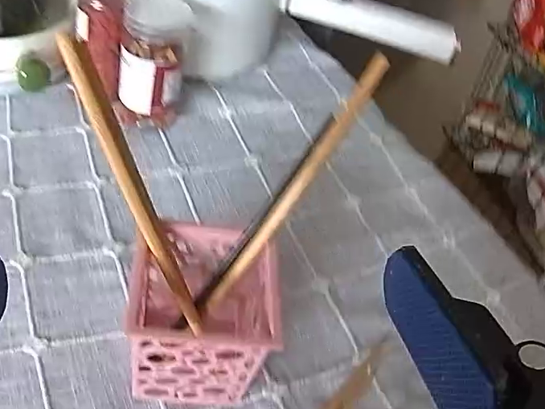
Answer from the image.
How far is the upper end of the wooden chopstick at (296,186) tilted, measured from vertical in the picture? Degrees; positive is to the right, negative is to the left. 36
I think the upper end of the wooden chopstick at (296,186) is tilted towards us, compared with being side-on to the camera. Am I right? Yes.
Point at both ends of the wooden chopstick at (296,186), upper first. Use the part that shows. (386,56) and (199,312)
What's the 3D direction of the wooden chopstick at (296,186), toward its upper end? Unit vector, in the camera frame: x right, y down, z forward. (0.58, -0.79, -0.18)
